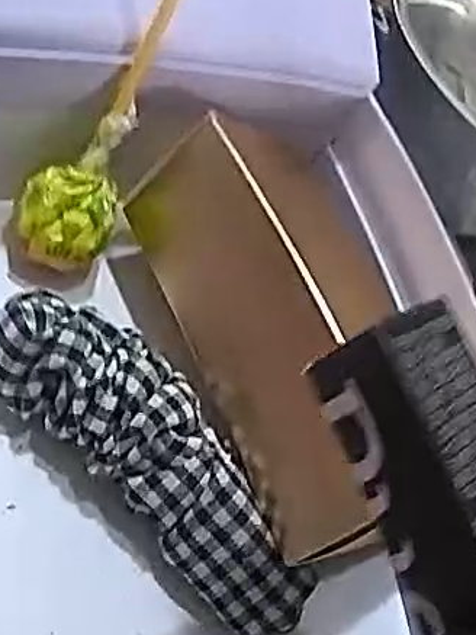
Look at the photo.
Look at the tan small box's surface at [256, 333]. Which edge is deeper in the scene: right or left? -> The left edge
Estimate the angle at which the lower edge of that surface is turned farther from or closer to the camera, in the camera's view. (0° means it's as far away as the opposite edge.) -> Closer to the camera by 4°
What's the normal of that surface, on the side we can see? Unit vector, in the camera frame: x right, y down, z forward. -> [-0.56, -0.07, -0.83]
